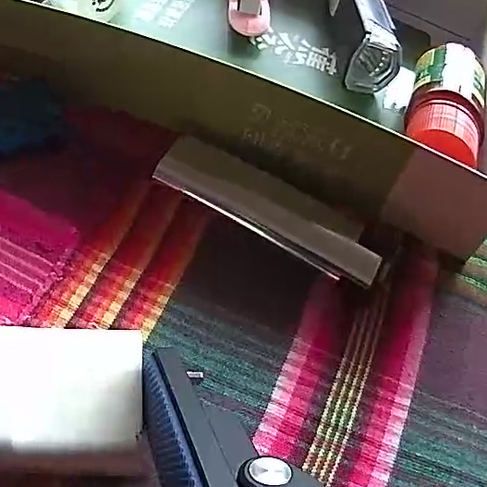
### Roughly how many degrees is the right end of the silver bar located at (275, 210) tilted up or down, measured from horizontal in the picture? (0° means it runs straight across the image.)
Down by 30 degrees.

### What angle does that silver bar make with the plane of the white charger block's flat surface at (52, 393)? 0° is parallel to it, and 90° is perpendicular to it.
3 degrees.

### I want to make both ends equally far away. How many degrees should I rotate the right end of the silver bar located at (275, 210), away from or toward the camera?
Turn it away from the camera by 7 degrees.

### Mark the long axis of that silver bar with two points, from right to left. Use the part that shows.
(382, 275) and (165, 148)

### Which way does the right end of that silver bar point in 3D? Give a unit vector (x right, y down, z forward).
[0.85, 0.50, -0.13]

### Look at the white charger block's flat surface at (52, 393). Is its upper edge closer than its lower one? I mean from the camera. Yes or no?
No.

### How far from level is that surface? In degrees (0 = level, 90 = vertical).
4 degrees.

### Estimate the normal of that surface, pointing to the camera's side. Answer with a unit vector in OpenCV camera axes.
[0.28, -0.57, -0.78]

